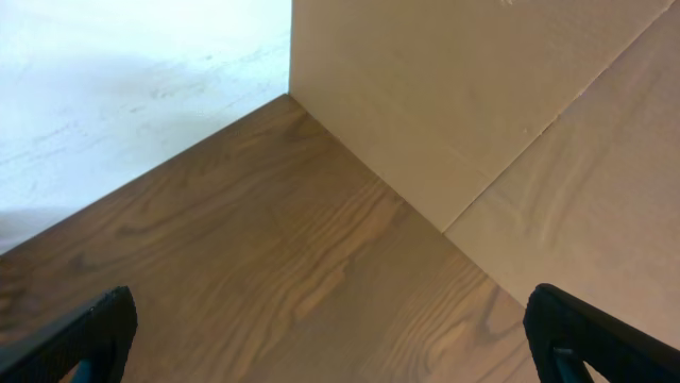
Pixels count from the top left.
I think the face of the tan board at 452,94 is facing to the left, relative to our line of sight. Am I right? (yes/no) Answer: Yes.
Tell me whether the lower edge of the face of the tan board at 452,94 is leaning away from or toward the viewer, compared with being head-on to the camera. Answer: Away from the viewer.
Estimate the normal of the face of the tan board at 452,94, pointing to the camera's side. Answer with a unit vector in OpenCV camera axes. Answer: x=-0.71, y=0.55, z=-0.43
